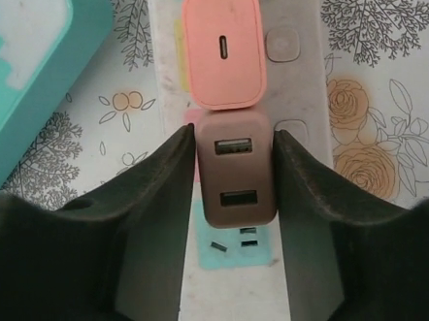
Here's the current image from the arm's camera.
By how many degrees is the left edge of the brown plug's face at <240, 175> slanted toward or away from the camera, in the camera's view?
away from the camera by 1 degree

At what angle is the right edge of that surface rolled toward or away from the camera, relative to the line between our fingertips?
toward the camera by 1 degree

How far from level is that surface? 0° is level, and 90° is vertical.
1 degree

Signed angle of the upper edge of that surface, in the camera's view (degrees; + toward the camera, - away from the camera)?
17

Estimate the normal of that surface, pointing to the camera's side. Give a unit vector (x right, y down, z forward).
(-0.07, 0.26, -0.96)

